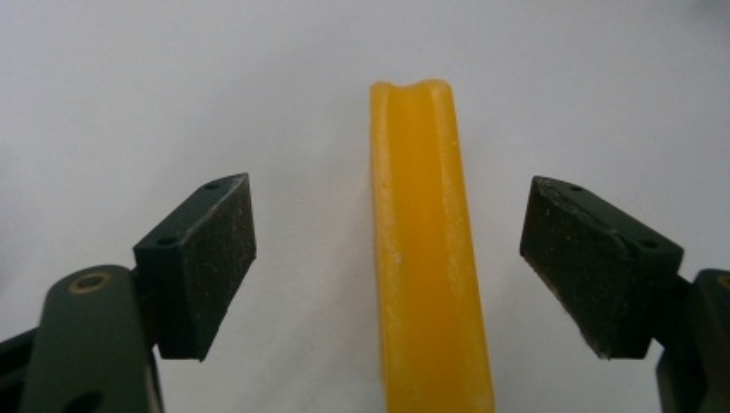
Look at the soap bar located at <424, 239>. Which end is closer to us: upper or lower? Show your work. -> Ends: lower <439, 412>; upper <409, 79>
Axis, upper to lower (right, down, forward): (0.04, 0.95, -0.30)
Result: the lower end
